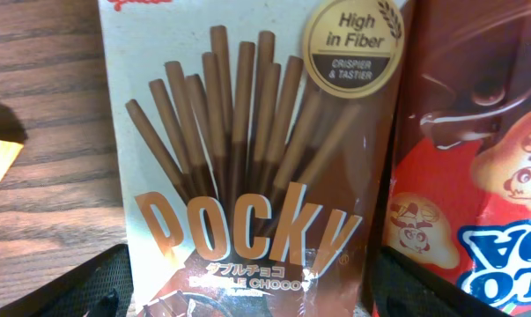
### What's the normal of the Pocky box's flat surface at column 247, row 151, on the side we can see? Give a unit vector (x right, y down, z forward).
x=0.03, y=0.26, z=-0.97

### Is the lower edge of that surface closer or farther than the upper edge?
farther

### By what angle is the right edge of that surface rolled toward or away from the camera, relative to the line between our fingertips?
toward by 1°

